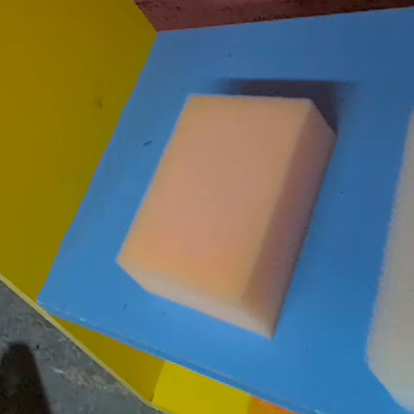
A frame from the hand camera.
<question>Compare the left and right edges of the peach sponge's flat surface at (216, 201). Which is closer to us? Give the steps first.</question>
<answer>Normal (right, down, forward): [-0.44, -0.50, -0.74]
Result: the right edge</answer>
